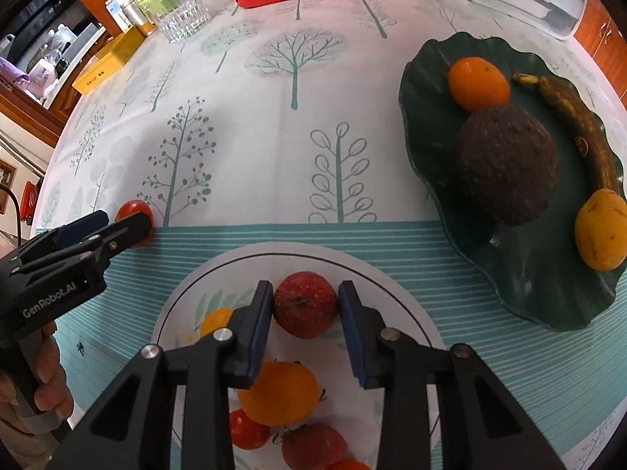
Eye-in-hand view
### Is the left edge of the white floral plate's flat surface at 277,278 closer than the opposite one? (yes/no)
No.

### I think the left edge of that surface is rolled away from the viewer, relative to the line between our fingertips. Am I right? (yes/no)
Yes.

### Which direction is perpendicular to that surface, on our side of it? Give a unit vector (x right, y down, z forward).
x=-0.17, y=-0.23, z=-0.96

